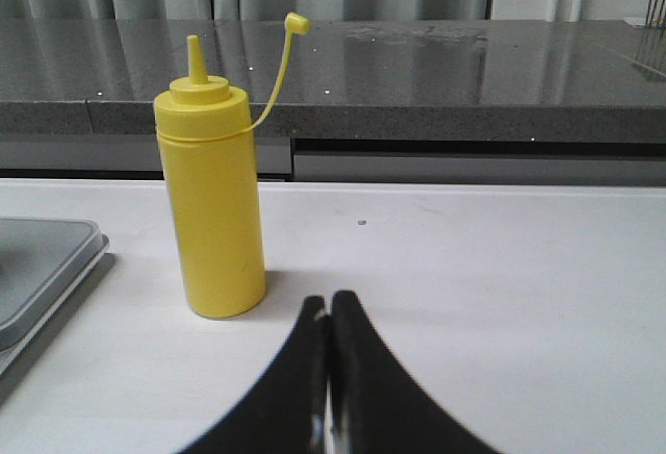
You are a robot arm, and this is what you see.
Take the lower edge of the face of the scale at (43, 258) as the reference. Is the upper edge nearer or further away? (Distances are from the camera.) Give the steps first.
Normal (right, down, forward): [0.00, -0.85, -0.53]
Result: Further away

